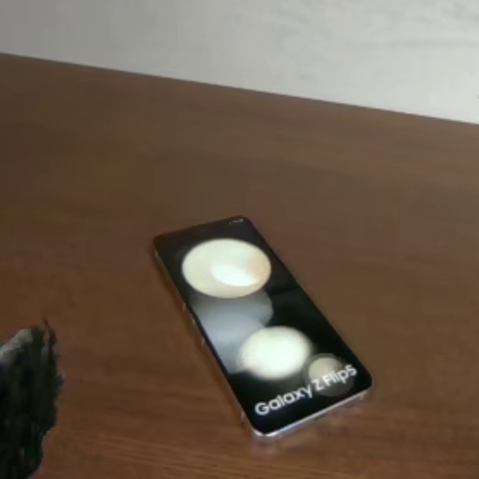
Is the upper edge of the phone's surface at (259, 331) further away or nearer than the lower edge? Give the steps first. Normal (right, down, forward): x=0.03, y=-0.78, z=-0.62
Result: Further away.
